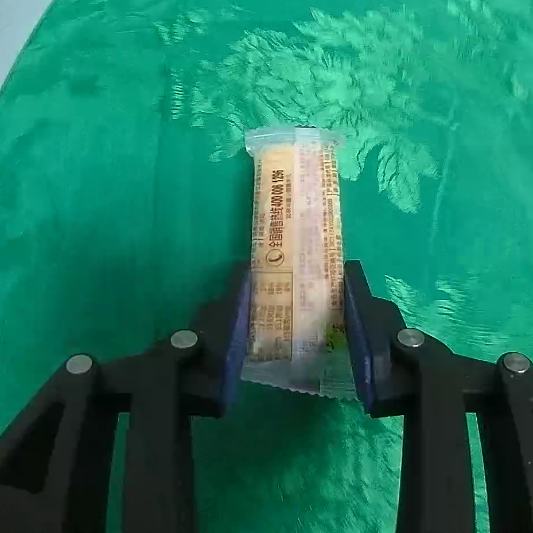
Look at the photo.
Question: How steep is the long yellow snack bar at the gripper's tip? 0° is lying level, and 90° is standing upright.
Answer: 1°

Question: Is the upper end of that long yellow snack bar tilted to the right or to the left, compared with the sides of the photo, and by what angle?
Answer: To the right by 3°

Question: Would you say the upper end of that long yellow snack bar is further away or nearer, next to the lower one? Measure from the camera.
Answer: Further away

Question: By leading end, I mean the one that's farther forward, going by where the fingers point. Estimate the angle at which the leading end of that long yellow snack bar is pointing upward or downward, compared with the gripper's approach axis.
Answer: Upward by 43°

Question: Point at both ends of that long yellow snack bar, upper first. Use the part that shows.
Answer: 300,127 and 288,398

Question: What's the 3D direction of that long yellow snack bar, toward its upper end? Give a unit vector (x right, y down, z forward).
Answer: x=0.08, y=-0.95, z=0.31

